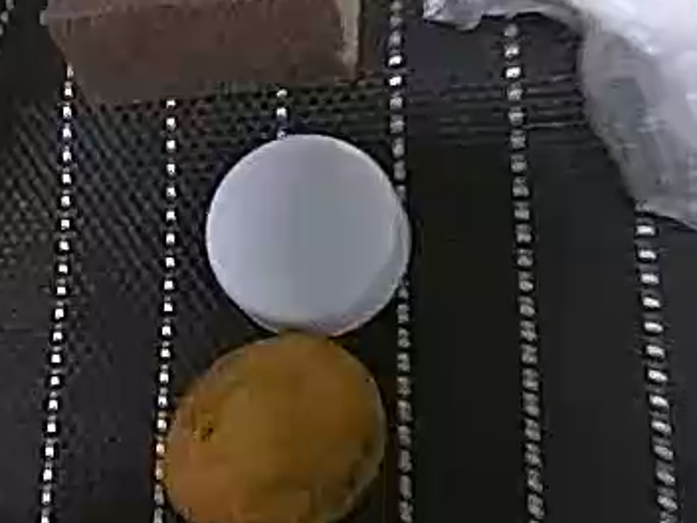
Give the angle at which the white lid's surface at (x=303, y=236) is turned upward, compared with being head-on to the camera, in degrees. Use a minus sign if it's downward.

18

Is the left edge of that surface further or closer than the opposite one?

further

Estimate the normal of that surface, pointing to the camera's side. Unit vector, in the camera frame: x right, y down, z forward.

x=-0.17, y=-0.28, z=-0.95

